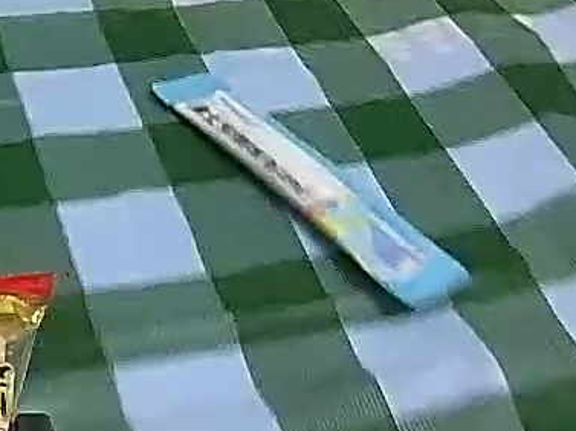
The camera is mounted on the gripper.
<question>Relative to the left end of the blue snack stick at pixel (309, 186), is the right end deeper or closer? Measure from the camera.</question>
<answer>Closer.</answer>
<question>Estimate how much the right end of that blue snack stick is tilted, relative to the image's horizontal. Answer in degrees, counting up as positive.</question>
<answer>-38</answer>
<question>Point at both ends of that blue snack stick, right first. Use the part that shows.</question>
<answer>(453, 301) and (161, 73)</answer>
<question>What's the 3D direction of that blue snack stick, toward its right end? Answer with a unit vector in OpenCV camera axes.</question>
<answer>(0.71, 0.56, -0.43)</answer>
